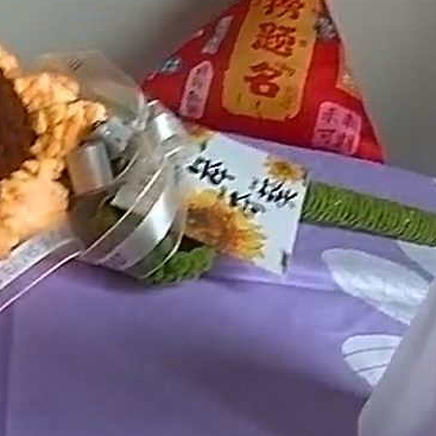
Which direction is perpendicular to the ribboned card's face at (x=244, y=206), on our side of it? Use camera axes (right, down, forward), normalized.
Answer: (0.35, -0.76, -0.55)
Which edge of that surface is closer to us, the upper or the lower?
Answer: the lower edge
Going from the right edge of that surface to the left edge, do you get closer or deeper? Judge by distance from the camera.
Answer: closer
